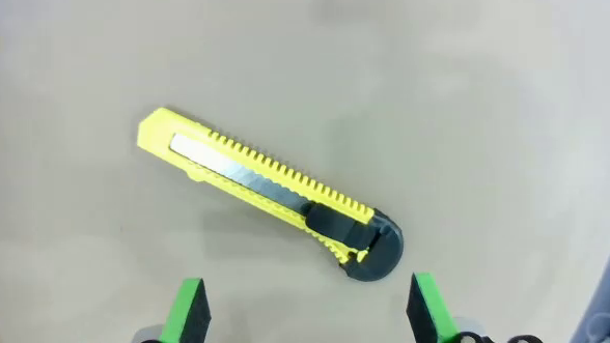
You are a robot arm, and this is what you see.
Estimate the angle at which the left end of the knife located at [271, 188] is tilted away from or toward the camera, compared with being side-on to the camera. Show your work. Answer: Ends: left [142, 118]; right [402, 256]
Axis, right to left (right, down, forward): (-0.87, -0.47, -0.12)
Result: 4° toward
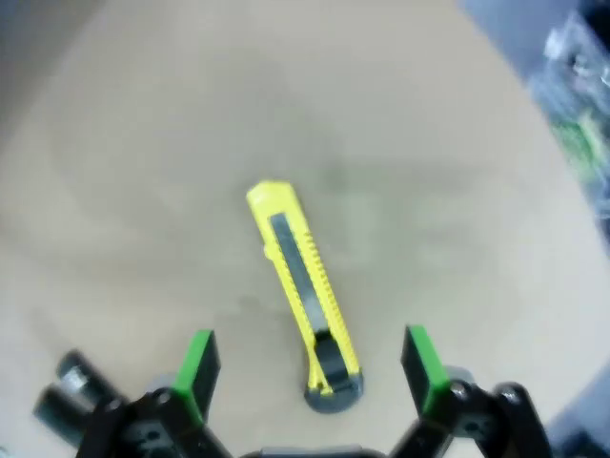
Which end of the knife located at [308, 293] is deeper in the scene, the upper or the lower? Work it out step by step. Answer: Ends: upper [267, 179]; lower [351, 407]
Axis, lower to upper (right, down, forward): (-0.33, -0.93, -0.17)
Result: lower
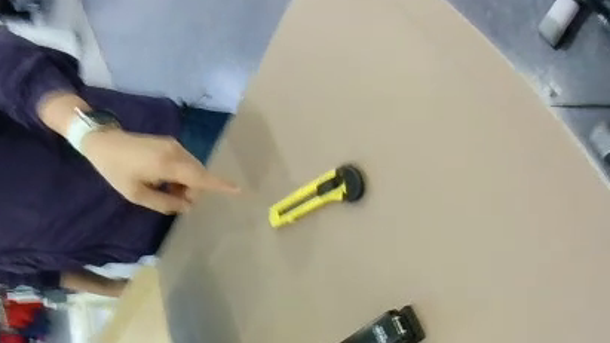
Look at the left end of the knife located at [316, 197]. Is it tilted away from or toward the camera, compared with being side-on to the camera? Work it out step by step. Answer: Ends: left [268, 219]; right [364, 174]
Axis, right to left (right, down, forward): (-0.59, 0.32, 0.74)
Result: away
